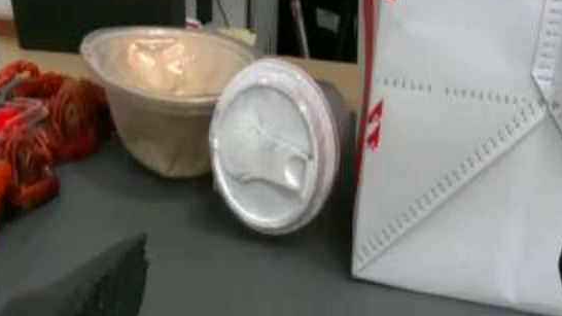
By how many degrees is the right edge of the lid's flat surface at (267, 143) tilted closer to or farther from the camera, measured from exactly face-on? 17 deg closer
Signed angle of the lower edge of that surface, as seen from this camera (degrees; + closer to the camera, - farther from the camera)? -5
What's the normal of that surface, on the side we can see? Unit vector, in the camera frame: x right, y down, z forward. [-0.27, 0.11, -0.96]
